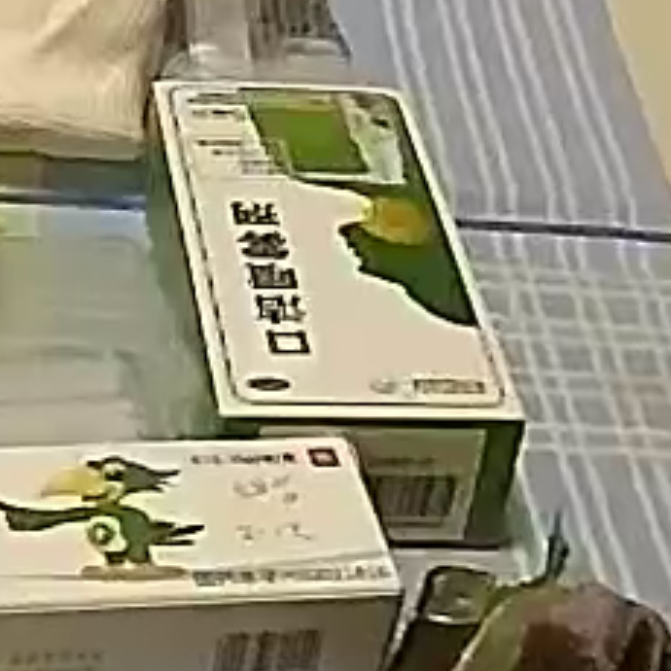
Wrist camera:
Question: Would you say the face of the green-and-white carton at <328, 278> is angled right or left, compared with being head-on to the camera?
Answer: right

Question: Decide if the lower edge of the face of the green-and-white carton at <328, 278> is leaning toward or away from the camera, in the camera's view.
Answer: toward the camera

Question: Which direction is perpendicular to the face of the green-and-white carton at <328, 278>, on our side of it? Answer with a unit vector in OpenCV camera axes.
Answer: x=0.16, y=-0.80, z=-0.58

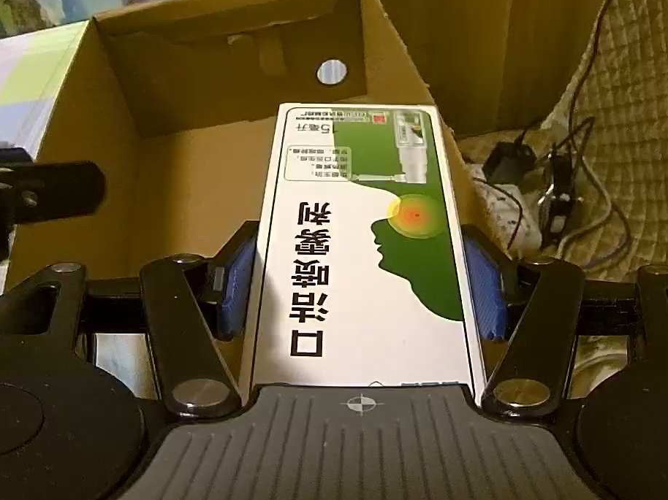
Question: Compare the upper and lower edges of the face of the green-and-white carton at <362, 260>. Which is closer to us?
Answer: the lower edge

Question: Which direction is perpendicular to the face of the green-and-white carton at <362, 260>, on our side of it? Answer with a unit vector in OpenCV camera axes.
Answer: x=0.01, y=-0.61, z=-0.79

